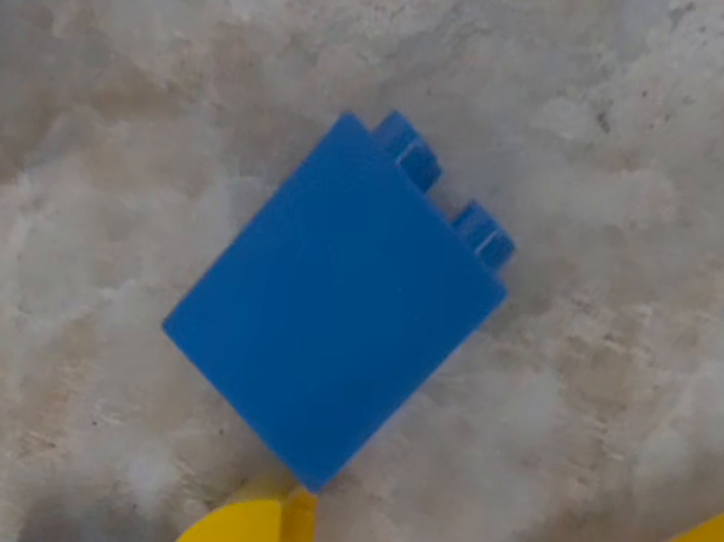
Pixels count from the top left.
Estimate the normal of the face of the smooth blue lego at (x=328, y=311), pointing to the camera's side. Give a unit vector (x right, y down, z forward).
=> [-0.15, -0.01, -0.99]
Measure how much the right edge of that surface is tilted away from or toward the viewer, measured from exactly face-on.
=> 10 degrees toward the viewer.
